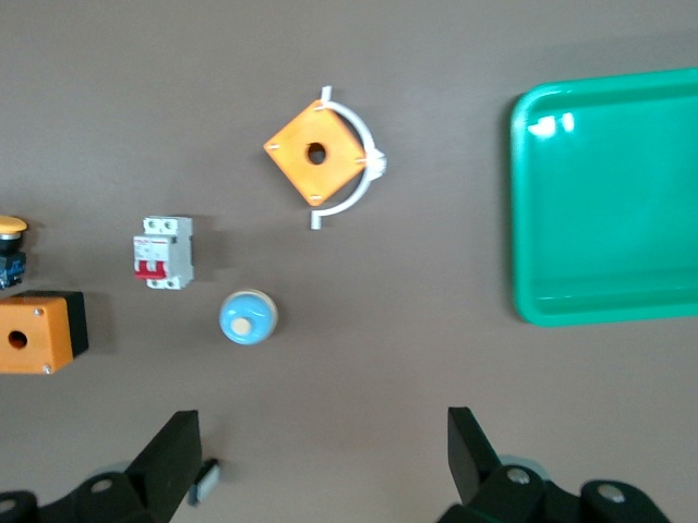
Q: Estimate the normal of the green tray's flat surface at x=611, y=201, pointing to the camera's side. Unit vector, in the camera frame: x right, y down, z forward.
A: [-0.03, 0.19, -0.98]
